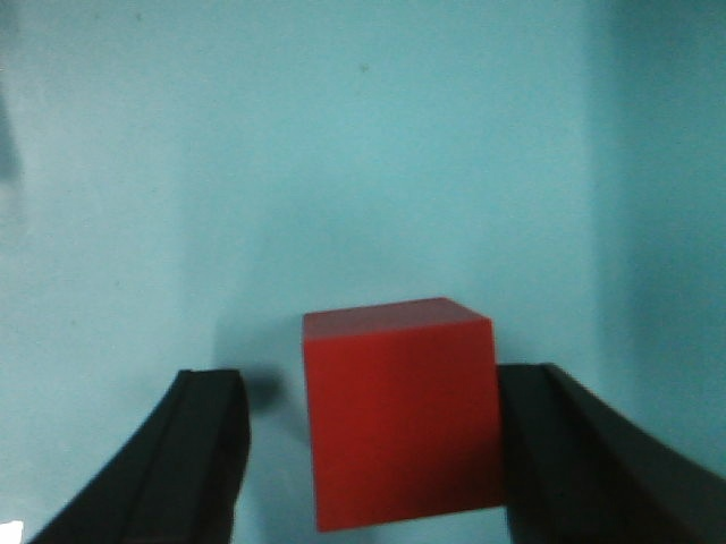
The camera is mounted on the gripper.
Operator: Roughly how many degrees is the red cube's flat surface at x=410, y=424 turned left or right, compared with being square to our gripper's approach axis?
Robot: 2 degrees right
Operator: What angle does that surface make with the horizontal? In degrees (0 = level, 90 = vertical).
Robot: 3 degrees
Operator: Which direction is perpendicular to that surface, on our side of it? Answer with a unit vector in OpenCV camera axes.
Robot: [0.05, 0.02, -1.00]
